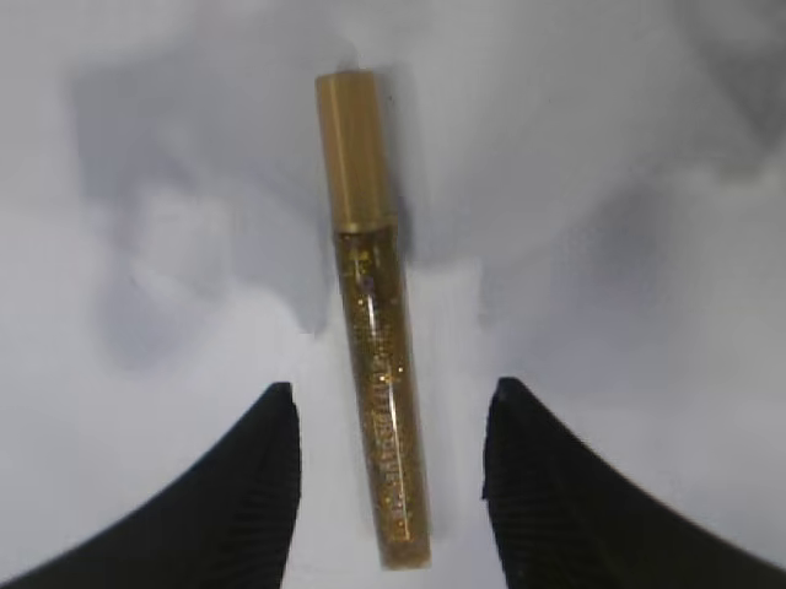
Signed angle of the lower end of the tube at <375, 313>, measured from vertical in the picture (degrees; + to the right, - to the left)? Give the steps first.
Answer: Ends: lower <411, 569>; upper <340, 72>
Result: 8
